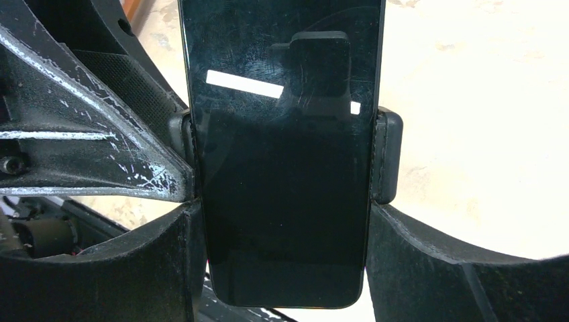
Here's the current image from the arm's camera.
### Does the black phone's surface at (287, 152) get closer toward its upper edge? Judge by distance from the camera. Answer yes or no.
Yes.

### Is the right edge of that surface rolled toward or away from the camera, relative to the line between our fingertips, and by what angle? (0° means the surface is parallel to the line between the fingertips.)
4° toward.

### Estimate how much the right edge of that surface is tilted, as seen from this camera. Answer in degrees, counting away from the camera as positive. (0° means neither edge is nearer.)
-4

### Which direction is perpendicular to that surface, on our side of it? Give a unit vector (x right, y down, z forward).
[-0.08, 0.27, -0.96]

